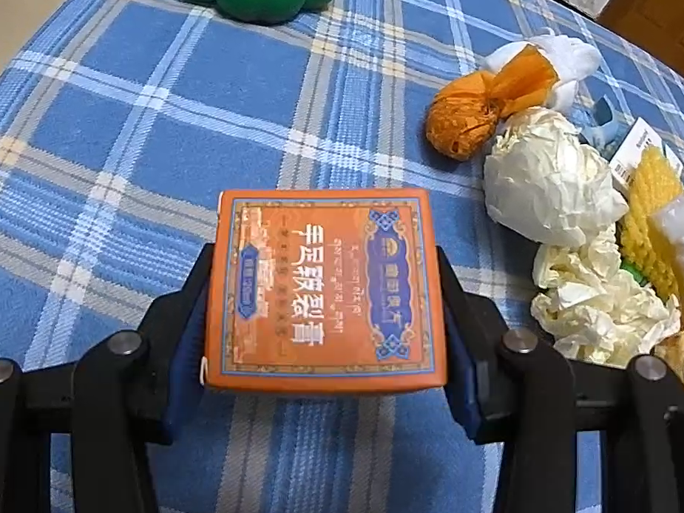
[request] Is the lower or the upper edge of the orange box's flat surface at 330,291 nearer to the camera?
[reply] the lower edge
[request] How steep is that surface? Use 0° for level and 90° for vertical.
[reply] 15 degrees
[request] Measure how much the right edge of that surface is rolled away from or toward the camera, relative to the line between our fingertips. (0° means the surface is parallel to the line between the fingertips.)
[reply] 3 degrees away from the camera
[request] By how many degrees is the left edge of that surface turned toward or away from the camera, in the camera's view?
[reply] 4 degrees toward the camera
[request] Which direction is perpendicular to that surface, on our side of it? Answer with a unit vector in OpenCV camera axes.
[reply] (0.08, -0.27, -0.96)
